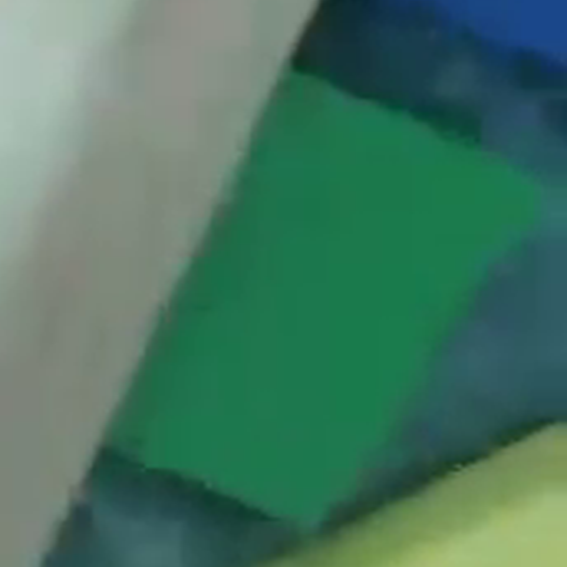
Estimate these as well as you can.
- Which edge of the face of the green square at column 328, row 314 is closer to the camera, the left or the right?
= the left edge
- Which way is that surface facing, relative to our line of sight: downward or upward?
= downward
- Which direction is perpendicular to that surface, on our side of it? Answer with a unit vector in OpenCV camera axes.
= (0.39, 0.33, -0.86)
